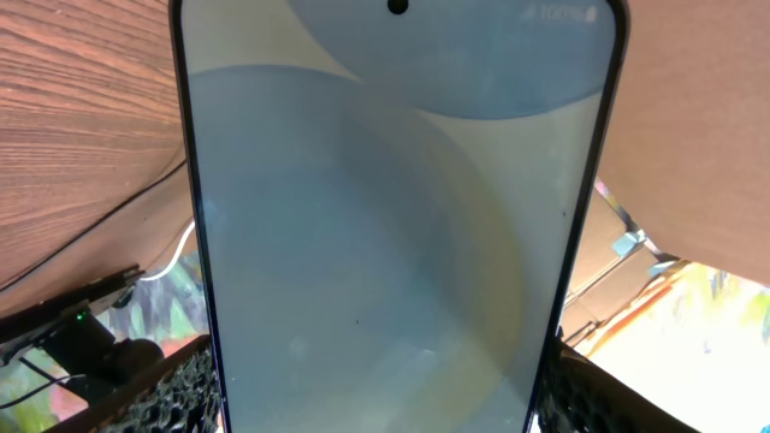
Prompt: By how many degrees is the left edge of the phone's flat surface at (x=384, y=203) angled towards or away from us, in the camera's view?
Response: away by 3 degrees

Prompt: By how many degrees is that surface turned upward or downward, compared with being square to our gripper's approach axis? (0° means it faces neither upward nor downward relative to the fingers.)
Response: up by 7 degrees

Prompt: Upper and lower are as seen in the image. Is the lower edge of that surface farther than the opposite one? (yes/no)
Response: yes

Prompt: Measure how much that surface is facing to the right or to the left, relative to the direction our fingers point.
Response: left by 3 degrees

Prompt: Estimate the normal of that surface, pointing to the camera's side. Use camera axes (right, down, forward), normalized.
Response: [-0.05, 0.32, -0.95]

